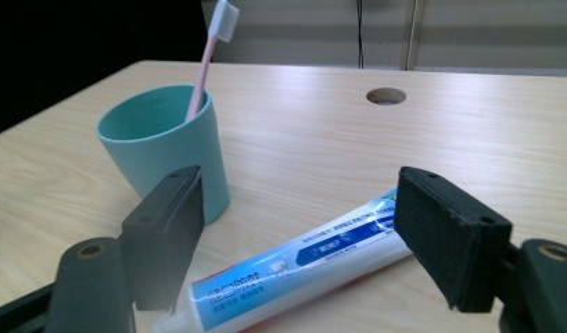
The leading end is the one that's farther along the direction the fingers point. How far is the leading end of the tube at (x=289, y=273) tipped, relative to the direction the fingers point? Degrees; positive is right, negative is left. 67
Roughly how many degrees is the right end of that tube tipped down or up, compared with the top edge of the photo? 24 deg up.
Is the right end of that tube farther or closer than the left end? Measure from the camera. Farther.
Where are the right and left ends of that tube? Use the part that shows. (x=412, y=218) and (x=157, y=331)
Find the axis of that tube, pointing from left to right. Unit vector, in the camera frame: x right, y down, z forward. [0.90, -0.28, 0.34]
